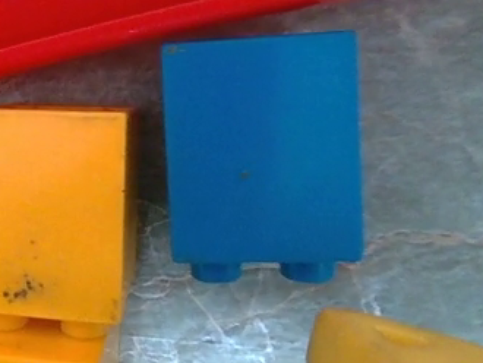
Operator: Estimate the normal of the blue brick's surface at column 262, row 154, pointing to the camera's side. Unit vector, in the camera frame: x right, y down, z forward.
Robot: [0.08, 0.15, -0.99]
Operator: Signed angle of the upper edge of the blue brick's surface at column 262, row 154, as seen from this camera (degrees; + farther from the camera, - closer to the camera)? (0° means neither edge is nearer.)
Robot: -6
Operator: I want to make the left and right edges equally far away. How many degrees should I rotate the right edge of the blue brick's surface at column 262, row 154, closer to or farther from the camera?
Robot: turn it closer to the camera by 7 degrees
